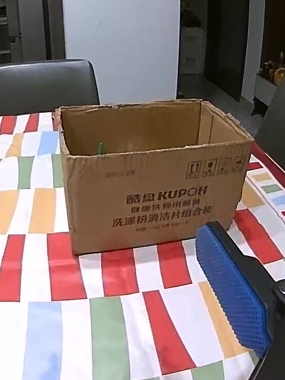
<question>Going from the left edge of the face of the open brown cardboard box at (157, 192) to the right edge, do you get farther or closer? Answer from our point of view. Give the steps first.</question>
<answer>Normal (right, down, forward): (0.26, 0.60, -0.75)
Result: farther</answer>
